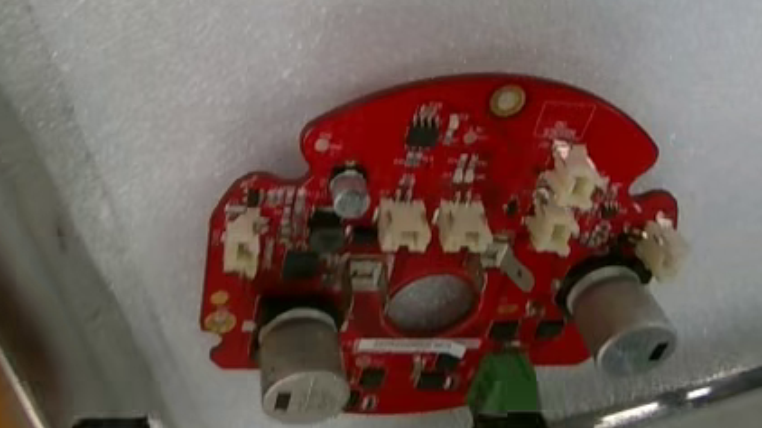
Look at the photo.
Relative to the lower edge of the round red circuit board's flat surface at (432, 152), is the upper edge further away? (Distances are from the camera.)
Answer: no
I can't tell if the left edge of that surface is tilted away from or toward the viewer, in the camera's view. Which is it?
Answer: toward the viewer
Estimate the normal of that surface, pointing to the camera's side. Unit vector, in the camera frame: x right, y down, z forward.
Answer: [0.19, 0.66, -0.73]
